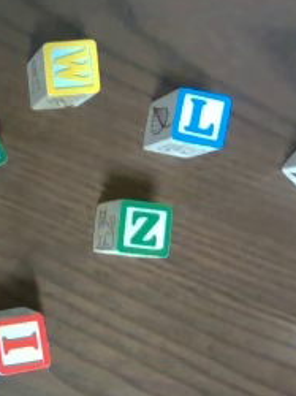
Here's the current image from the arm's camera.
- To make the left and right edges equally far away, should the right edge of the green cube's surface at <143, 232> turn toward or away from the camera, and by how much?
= Turn it toward the camera by 27 deg.
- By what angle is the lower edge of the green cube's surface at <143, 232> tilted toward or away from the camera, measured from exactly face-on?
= Toward the camera by 2 deg.
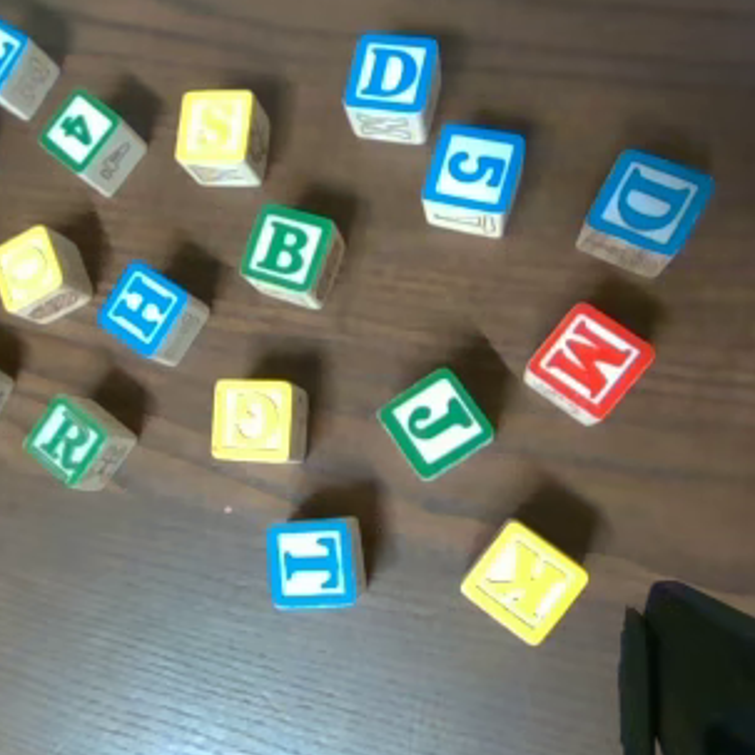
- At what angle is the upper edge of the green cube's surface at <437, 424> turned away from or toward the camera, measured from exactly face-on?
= Away from the camera by 2 deg.
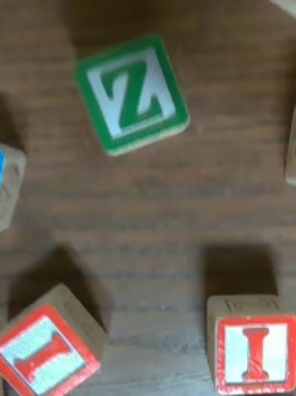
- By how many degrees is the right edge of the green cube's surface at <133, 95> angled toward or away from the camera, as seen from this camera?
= Toward the camera by 2 deg.
